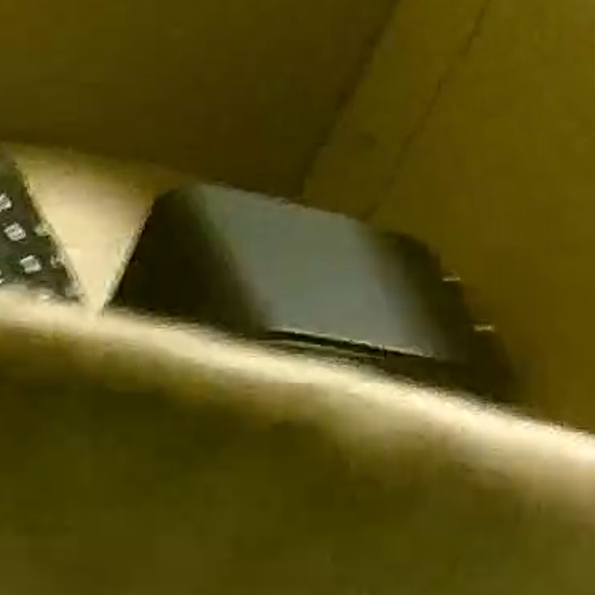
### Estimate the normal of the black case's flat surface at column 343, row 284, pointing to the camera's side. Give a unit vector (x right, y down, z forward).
(0.51, -0.64, -0.58)

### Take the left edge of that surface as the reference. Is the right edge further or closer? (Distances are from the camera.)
Further

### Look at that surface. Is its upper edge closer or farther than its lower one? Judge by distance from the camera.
Farther

